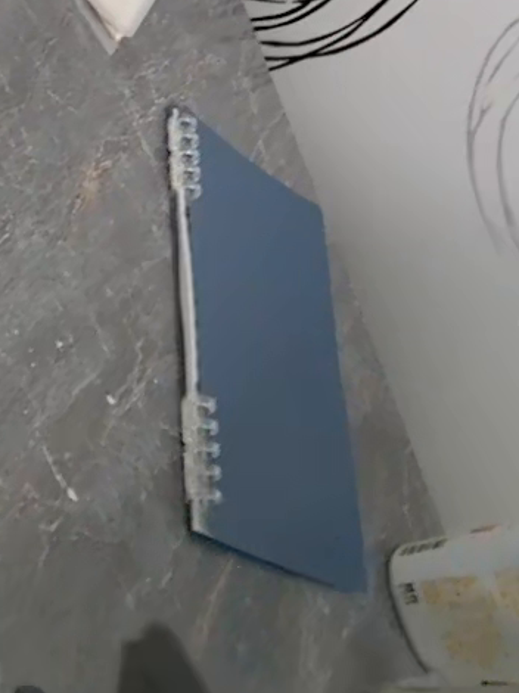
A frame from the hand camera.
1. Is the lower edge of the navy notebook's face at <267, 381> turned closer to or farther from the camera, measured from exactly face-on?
Closer
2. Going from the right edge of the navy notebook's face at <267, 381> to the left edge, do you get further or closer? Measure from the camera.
Closer
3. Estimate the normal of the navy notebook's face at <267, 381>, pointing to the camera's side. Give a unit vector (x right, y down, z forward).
(0.86, -0.21, -0.47)
